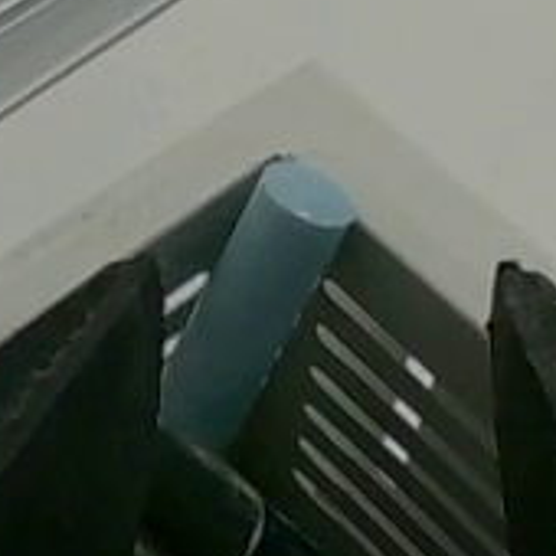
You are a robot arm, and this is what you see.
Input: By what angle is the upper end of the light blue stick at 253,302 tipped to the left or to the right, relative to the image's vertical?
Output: to the right by 27 degrees
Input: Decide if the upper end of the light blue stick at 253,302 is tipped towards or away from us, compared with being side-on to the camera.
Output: towards us
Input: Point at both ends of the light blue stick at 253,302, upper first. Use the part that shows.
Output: 319,170 and 185,438
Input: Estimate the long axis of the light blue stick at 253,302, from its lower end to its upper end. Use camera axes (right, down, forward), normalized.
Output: x=0.38, y=-0.75, z=-0.55
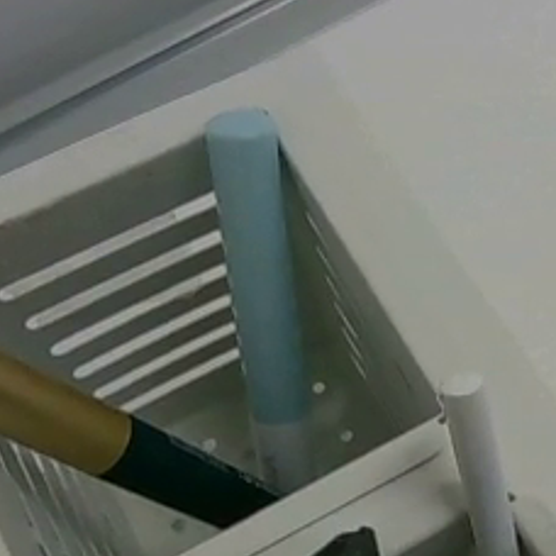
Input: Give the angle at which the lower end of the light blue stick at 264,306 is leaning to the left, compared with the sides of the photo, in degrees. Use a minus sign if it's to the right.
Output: -8
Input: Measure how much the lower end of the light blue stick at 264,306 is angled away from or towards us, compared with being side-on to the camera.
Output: away from us by 32 degrees
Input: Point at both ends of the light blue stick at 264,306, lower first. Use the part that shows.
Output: 292,490 and 235,110
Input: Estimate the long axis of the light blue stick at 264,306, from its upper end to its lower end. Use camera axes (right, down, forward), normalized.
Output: x=0.10, y=0.87, z=0.48
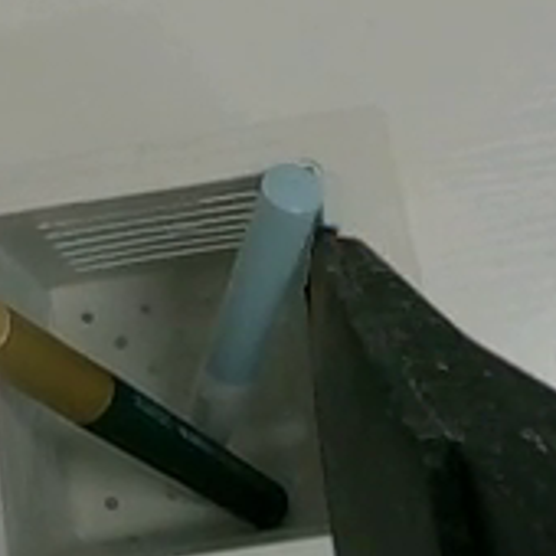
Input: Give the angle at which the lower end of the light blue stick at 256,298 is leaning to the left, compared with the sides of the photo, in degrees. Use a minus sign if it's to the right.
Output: 20
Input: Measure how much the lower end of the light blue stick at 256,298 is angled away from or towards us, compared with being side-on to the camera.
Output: away from us by 52 degrees
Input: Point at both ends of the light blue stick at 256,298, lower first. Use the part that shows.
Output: 206,434 and 304,165
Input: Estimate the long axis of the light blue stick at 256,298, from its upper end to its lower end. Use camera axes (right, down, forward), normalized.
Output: x=-0.23, y=0.60, z=0.76
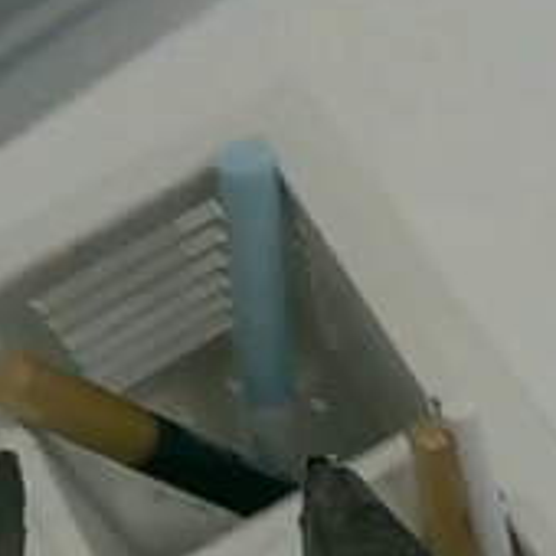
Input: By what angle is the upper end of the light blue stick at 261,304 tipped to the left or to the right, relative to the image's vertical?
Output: to the left by 4 degrees
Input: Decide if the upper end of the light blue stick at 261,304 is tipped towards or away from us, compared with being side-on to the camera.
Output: towards us
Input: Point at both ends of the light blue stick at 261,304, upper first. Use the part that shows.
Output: 248,139 and 273,470
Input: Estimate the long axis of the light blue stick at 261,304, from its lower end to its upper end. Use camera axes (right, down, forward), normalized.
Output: x=-0.05, y=-0.83, z=-0.56
